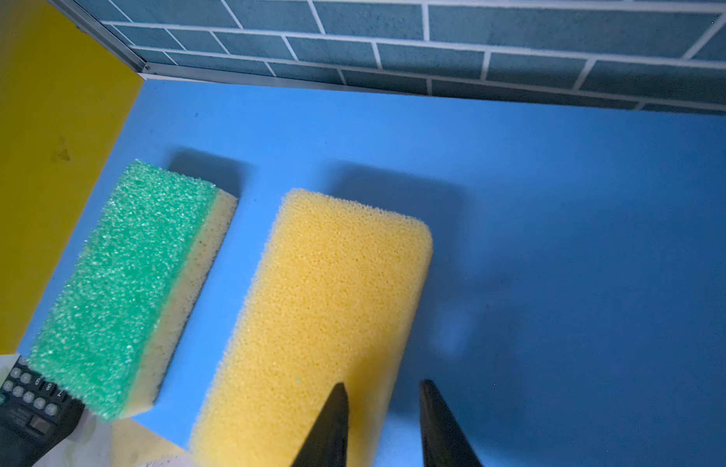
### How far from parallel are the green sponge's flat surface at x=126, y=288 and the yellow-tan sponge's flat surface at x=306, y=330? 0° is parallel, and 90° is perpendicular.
1°

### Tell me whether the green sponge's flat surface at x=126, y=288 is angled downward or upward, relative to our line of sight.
upward

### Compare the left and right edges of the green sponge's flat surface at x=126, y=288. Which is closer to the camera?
the right edge

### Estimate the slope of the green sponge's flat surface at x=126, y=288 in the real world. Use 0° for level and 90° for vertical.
1°

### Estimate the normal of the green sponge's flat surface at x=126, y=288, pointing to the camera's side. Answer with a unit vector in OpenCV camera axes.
x=-0.28, y=-0.27, z=-0.92

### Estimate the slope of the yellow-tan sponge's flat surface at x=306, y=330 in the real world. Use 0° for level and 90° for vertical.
0°

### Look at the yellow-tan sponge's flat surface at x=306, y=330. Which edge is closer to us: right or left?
the right edge

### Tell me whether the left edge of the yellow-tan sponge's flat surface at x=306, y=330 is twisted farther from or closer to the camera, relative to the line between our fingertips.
farther from the camera

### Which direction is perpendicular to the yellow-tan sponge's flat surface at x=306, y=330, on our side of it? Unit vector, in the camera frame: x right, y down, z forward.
x=-0.28, y=-0.29, z=-0.91

